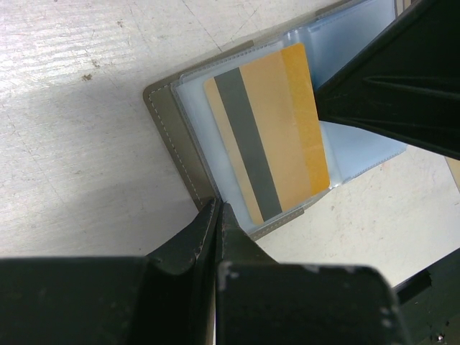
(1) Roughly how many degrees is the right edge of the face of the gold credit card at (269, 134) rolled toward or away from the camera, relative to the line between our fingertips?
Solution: 17° away from the camera
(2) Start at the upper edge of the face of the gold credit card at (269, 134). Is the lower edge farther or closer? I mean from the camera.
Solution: farther
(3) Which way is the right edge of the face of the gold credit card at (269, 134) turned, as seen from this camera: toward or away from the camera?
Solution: away from the camera
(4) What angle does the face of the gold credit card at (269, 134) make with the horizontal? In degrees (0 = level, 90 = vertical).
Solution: 9°
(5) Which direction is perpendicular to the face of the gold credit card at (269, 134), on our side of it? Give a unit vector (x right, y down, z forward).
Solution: x=0.28, y=0.28, z=-0.92
